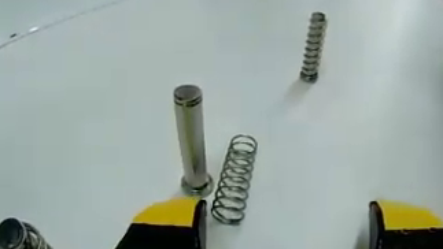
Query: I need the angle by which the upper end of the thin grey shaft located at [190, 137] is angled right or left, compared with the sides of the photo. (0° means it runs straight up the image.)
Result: 6 degrees left.
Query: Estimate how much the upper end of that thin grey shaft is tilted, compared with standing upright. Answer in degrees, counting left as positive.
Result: -1
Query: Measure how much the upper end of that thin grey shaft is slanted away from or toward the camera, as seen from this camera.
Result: 44 degrees toward.
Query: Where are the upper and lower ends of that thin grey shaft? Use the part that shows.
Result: [186, 85] and [196, 188]
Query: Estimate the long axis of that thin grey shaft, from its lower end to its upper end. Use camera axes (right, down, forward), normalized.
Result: (0.01, -0.76, -0.65)
